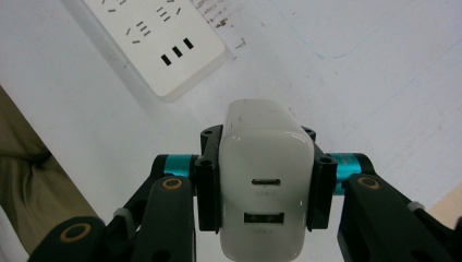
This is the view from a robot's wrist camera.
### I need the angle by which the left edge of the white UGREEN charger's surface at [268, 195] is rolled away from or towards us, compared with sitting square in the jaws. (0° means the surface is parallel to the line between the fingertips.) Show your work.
Normal (right, down, forward): x=-0.01, y=0.31, z=-0.95
Line between the fingertips: x=1.00, y=0.01, z=0.01
Result: 1° away

